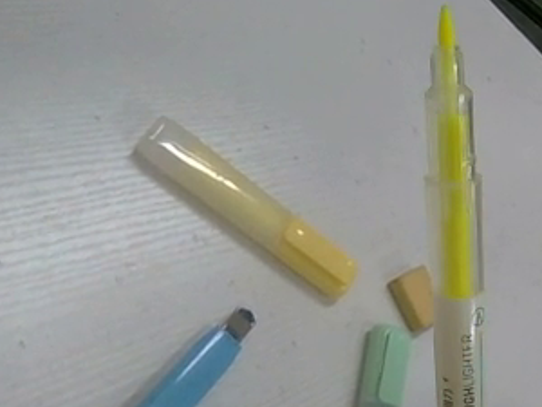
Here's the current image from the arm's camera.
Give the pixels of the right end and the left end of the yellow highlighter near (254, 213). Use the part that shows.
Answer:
(350, 285) and (147, 131)
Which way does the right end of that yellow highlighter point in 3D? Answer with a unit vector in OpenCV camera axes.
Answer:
[0.78, 0.61, 0.12]
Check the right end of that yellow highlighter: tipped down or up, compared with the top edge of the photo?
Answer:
down
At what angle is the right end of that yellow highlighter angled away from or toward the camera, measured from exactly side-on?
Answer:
7 deg away
